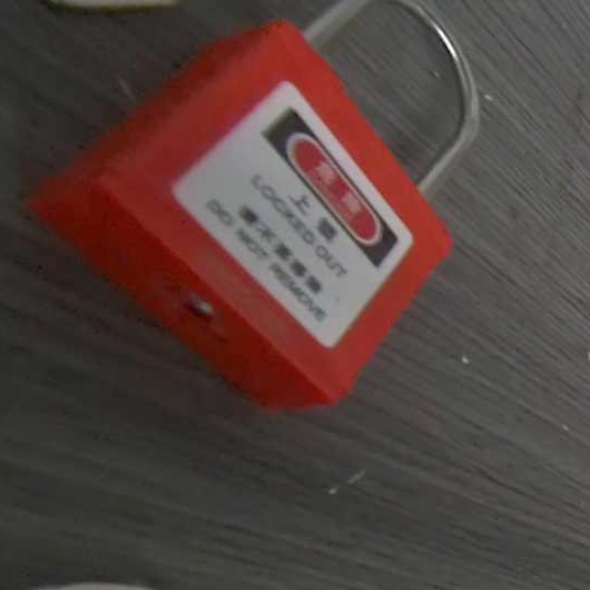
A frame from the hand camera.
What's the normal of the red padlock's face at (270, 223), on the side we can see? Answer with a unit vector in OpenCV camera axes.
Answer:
x=0.55, y=-0.18, z=-0.81
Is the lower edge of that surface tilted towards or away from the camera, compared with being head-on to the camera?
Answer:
Towards the camera.
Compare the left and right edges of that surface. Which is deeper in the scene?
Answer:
The right edge.
